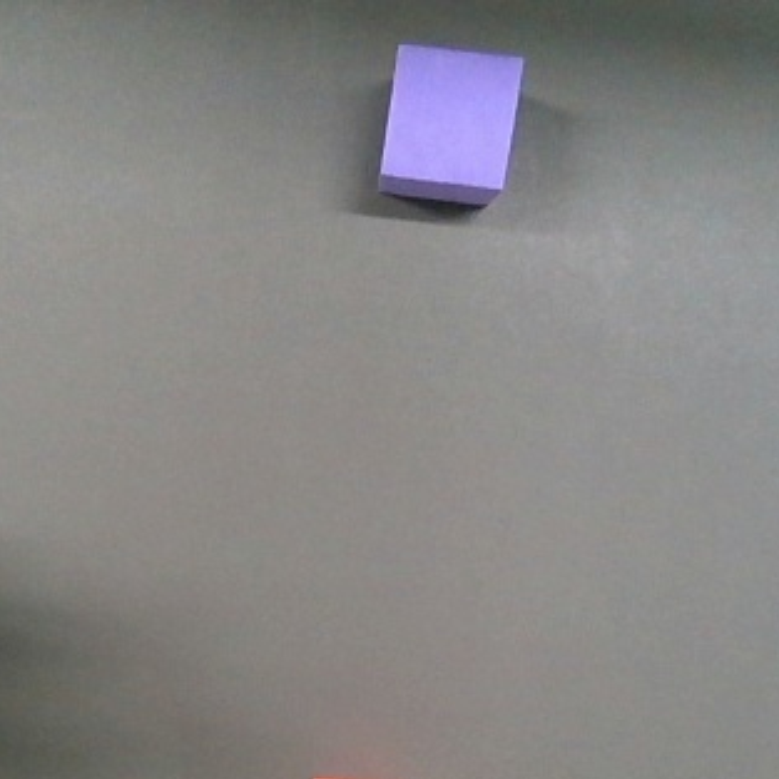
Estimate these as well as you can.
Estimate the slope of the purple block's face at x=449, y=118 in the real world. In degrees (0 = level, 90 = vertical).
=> 12 deg.
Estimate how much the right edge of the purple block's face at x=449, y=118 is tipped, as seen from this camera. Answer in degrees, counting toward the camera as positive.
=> 8
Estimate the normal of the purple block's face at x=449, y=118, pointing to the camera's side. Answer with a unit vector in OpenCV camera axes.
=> [-0.19, 0.03, -0.98]
